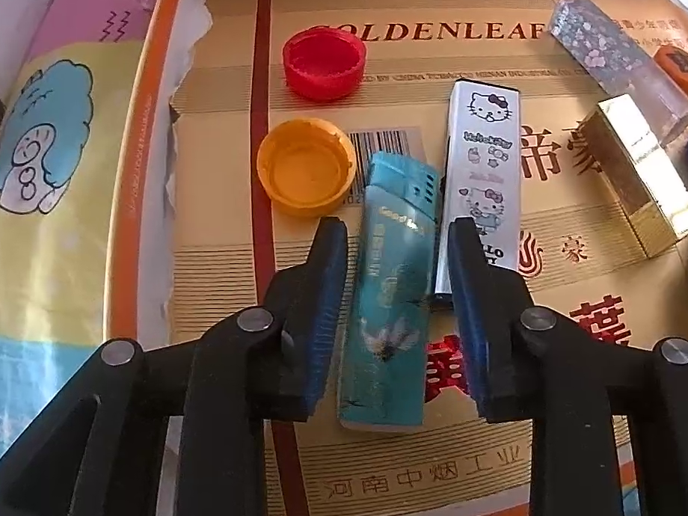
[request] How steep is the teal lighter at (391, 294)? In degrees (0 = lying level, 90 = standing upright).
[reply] 3 degrees
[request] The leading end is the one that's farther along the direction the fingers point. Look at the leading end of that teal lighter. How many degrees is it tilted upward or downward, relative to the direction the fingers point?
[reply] 39 degrees upward
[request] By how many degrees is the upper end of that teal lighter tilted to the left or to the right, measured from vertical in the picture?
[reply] 7 degrees to the right
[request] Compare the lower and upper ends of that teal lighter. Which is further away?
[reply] The upper end
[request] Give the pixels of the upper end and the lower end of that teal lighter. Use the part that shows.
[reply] (407, 155) and (375, 431)
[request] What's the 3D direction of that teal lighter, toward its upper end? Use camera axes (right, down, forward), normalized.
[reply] x=0.15, y=-0.95, z=0.28
